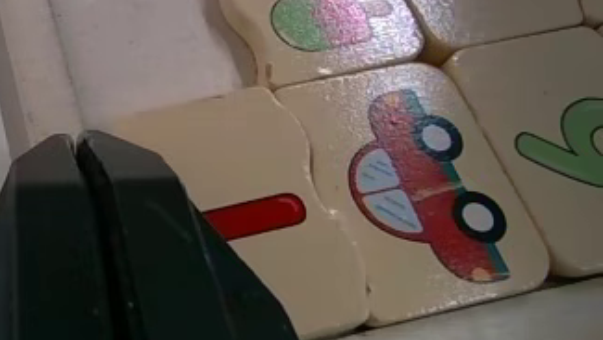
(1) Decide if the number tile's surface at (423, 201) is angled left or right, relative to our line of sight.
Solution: Right.
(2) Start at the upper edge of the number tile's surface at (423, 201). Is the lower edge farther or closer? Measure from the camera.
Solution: Closer.
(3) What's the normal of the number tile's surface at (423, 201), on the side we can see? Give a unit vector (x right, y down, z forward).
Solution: (0.31, -0.37, -0.88)
